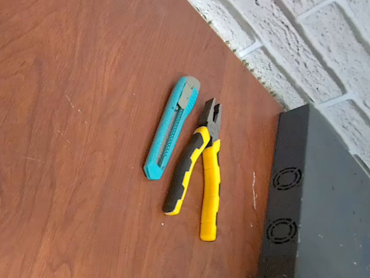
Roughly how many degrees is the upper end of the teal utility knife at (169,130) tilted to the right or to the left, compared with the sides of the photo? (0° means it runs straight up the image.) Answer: To the right by 22 degrees.
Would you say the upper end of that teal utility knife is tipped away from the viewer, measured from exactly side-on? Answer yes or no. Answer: Yes.
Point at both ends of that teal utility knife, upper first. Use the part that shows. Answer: (190,76) and (149,179)
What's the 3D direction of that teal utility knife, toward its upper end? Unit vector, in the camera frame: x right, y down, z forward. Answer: [0.25, -0.72, 0.64]
